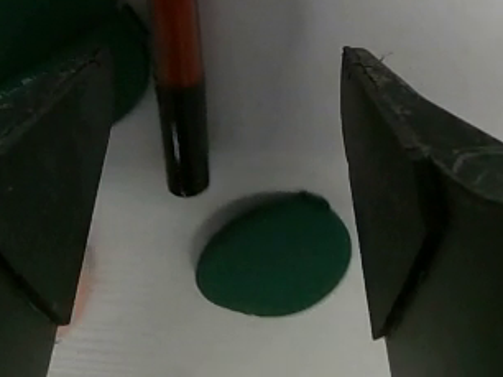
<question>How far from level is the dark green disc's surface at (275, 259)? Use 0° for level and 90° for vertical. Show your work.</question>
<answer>Normal (right, down, forward): x=0.13, y=0.68, z=-0.72
Up: x=0.09, y=0.67, z=-0.73
Result: 3 deg</answer>
